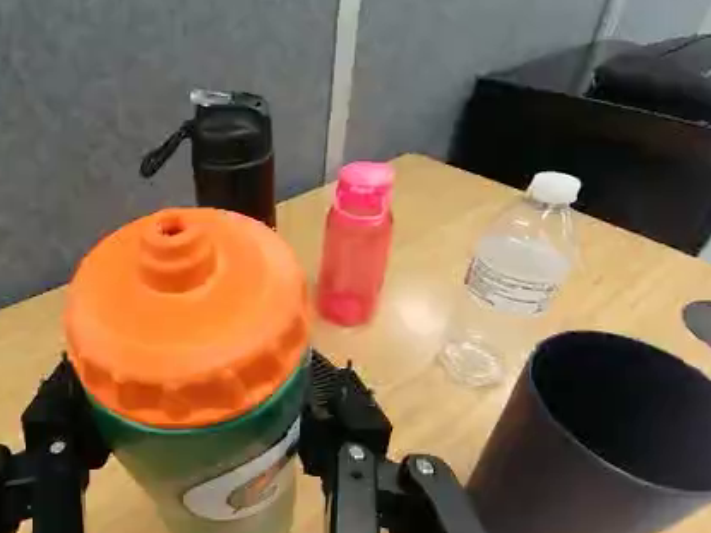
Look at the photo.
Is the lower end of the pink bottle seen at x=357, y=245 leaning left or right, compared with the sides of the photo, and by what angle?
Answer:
8 degrees left
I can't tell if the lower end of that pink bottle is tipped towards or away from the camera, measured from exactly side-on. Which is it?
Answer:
away
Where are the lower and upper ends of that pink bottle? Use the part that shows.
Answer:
x=345, y=325 and x=368, y=162
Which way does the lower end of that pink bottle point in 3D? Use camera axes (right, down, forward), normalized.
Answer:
[-0.11, 0.83, 0.55]
